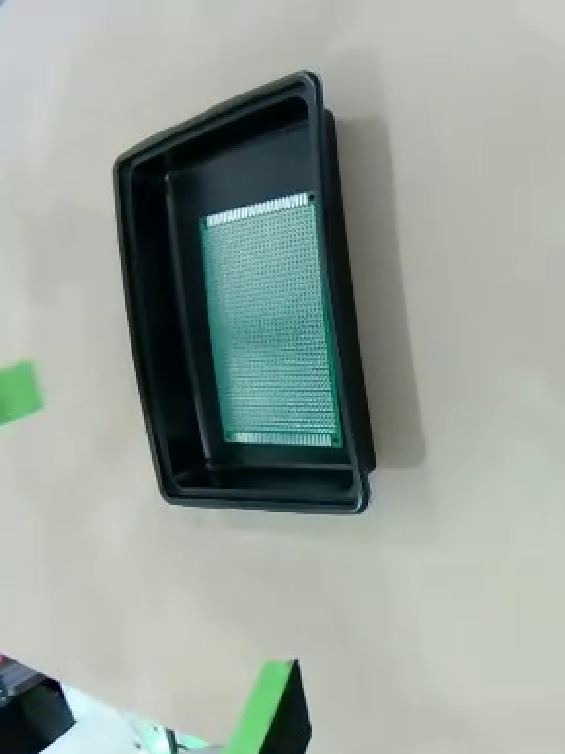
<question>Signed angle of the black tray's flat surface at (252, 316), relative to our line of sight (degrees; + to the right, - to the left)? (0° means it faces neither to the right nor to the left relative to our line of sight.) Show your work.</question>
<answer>Normal (right, down, forward): (-0.65, 0.17, -0.74)
Result: -43</answer>
